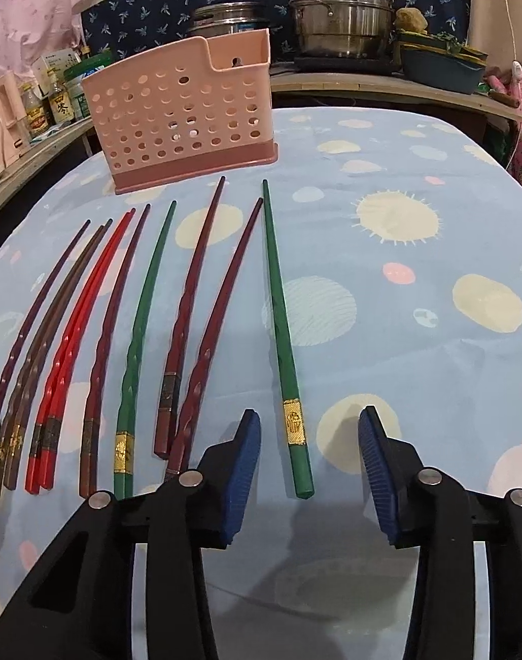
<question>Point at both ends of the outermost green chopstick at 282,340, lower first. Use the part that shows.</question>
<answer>306,499 and 264,180</answer>
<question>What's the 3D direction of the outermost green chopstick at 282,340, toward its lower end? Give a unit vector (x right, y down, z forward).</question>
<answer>(0.06, 0.78, -0.62)</answer>
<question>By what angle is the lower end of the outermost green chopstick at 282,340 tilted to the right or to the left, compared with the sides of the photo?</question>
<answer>Right by 7 degrees.</answer>
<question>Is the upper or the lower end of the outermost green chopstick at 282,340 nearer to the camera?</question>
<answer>Lower.</answer>
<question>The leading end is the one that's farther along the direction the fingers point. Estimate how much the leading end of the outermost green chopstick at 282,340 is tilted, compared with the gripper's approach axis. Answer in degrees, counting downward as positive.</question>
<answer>-40</answer>
